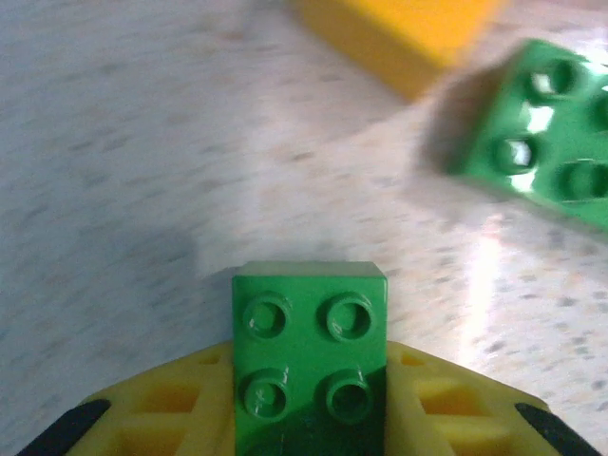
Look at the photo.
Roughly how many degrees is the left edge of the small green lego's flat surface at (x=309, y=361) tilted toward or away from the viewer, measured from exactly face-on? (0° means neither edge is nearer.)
toward by 2°
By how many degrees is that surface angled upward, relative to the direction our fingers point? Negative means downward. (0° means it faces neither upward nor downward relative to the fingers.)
28
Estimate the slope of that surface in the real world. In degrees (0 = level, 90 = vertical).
9°
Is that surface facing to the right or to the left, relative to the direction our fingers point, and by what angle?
right by 2°
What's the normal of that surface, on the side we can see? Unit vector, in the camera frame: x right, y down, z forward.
(0.02, -0.02, -1.00)
